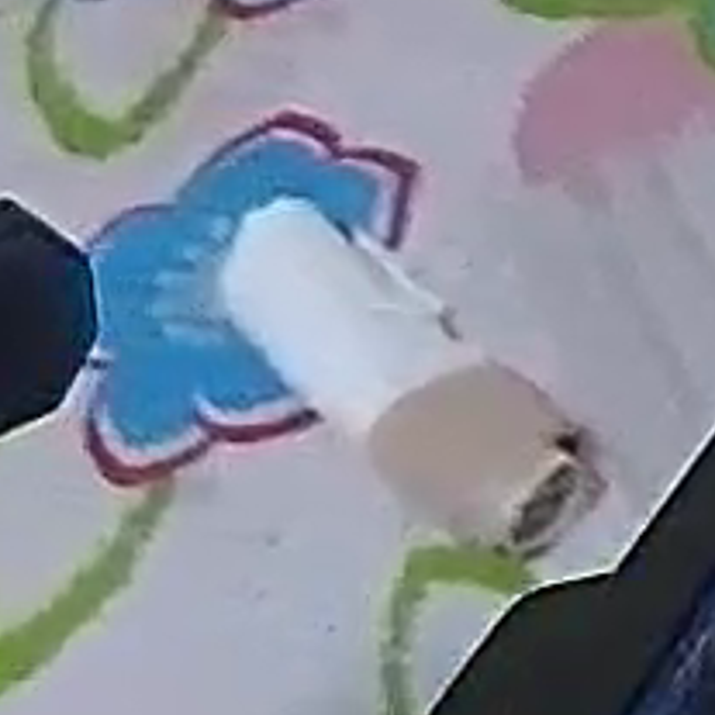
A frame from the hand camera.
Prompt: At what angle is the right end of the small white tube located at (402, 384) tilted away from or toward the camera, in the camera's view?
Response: 44 degrees toward

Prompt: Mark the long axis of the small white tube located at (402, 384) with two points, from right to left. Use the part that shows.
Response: (572, 537) and (239, 224)

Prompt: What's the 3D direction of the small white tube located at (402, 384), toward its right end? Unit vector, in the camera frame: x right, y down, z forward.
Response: (0.53, 0.47, -0.70)

